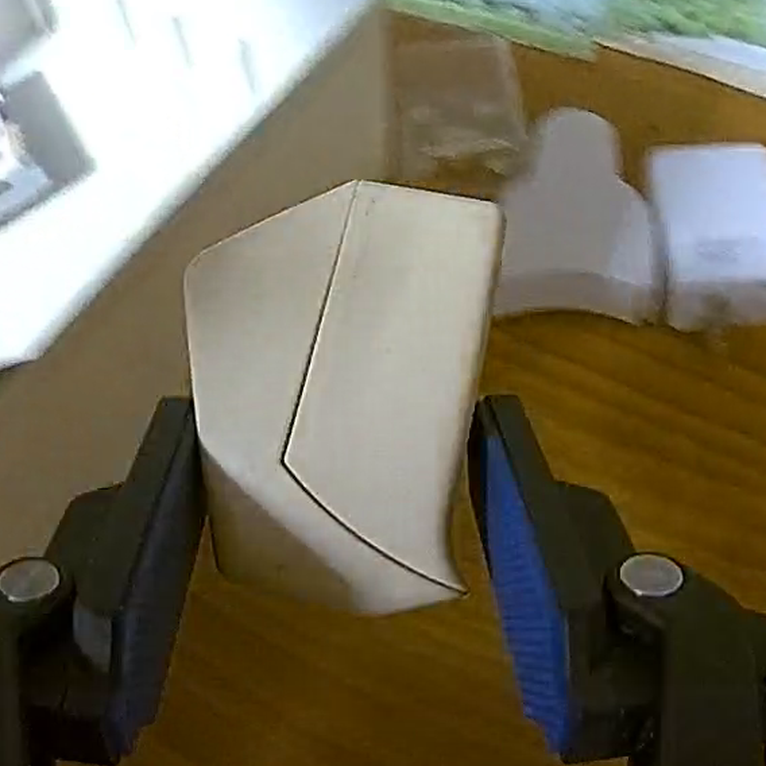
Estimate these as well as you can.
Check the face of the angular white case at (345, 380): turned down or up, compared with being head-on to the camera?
up
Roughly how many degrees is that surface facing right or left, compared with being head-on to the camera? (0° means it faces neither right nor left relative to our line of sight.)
3° left
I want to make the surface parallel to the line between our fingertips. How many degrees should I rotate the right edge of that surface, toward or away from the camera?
turn it 4° away from the camera
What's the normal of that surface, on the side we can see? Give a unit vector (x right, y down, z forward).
[-0.01, -0.20, -0.98]
